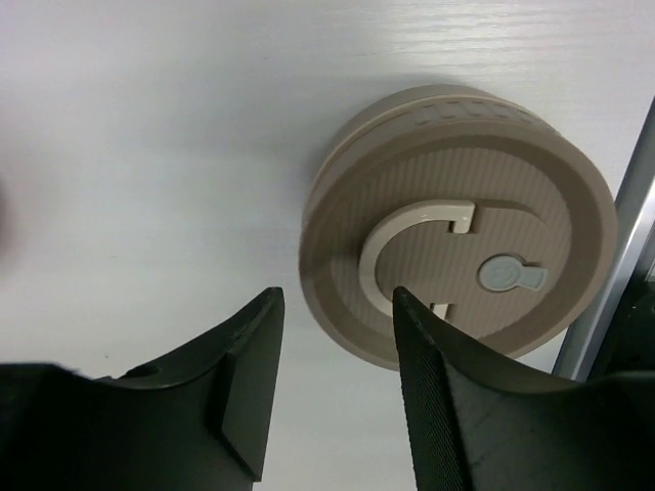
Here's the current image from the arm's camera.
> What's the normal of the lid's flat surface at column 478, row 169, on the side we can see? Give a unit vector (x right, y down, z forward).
(-0.05, 0.51, -0.86)
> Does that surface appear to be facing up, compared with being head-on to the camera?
nope
